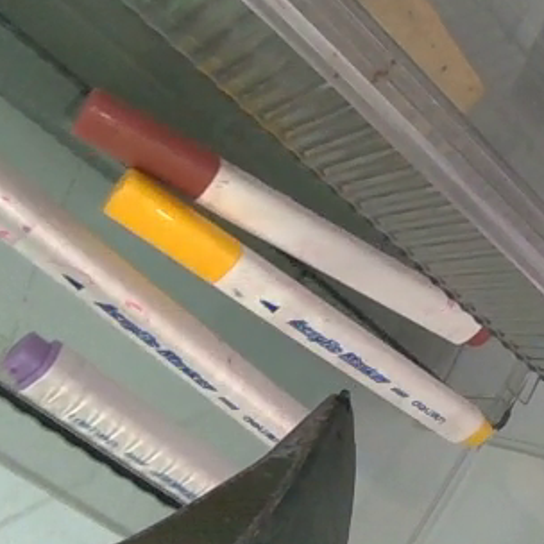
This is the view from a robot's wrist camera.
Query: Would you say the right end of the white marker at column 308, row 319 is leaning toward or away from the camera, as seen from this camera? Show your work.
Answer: Ends: right column 486, row 440; left column 114, row 187
Axis, left to right (right, down, forward): x=0.78, y=0.55, z=0.29
Result: Away from the camera.
